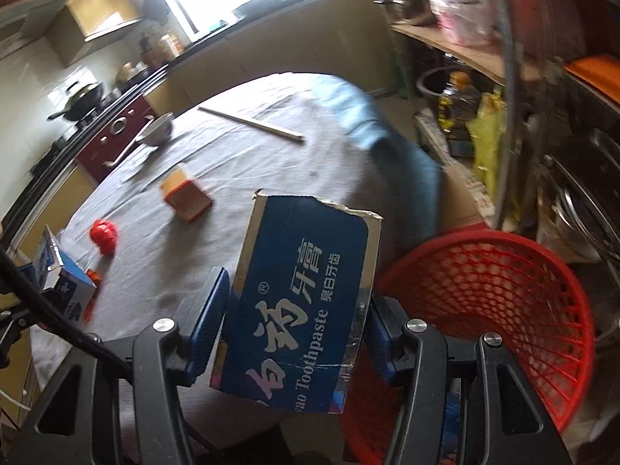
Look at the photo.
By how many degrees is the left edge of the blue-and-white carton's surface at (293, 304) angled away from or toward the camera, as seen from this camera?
Away from the camera by 12 degrees.
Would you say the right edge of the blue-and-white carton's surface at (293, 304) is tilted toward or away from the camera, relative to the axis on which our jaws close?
Toward the camera.
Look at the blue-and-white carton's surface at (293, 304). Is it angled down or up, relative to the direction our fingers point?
Up.
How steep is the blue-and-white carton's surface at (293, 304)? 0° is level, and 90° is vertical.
26 degrees.
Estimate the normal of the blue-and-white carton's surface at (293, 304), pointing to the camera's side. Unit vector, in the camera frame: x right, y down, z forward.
[-0.16, -0.25, -0.96]
